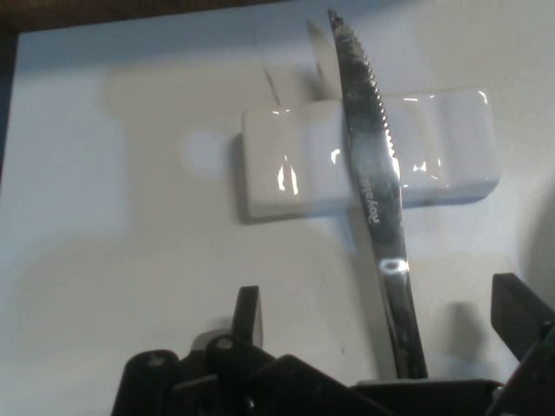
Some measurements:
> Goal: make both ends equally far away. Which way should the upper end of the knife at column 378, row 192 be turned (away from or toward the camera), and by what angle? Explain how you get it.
Ends: upper column 345, row 6; lower column 413, row 378
Axis, lower to upper (right, down, forward): x=-0.15, y=-0.98, z=0.15
Result: Turn it 9° toward the camera
